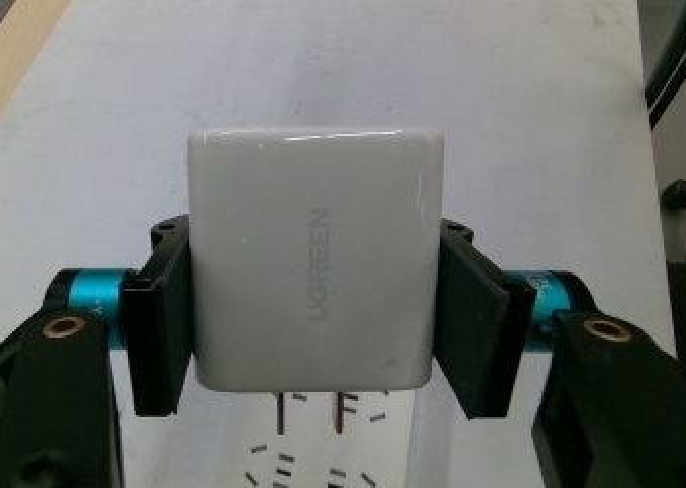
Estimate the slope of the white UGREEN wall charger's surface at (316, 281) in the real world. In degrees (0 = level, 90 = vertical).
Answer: 38°
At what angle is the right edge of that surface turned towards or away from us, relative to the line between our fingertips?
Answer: towards us by 1°
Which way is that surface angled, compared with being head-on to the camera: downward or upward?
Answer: downward
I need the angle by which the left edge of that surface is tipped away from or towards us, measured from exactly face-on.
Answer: towards us by 5°
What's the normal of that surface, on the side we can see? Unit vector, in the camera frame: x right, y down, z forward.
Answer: [0.15, 0.21, -0.97]
